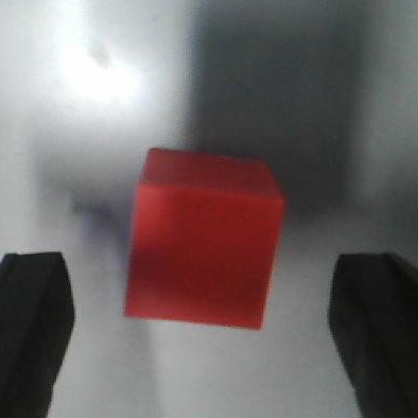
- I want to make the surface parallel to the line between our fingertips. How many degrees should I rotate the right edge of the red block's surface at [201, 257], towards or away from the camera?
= turn it 4 degrees away from the camera
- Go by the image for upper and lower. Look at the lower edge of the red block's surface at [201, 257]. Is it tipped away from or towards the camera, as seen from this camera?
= away
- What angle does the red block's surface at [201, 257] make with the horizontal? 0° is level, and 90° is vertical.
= 2 degrees
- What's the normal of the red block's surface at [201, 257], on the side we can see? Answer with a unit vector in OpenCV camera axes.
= [-0.02, 0.32, -0.95]
